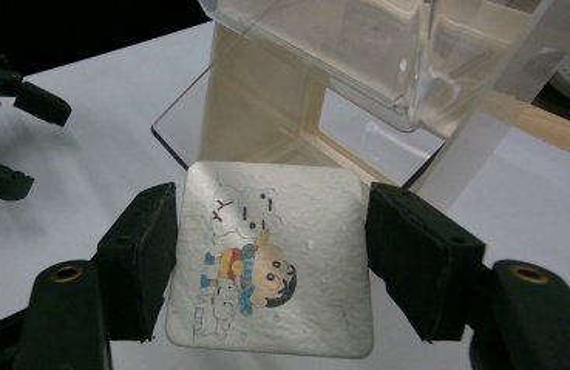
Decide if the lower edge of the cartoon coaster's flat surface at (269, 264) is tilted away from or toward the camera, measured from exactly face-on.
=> toward
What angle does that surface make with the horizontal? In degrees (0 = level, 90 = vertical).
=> 16°
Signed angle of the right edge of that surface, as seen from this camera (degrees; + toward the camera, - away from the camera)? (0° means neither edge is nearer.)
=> -3
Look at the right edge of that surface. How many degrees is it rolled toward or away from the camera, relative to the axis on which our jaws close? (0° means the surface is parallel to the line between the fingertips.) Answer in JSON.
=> {"direction": "toward", "degrees": 2}
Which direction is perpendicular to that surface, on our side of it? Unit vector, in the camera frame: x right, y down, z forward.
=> x=0.09, y=-0.44, z=-0.89
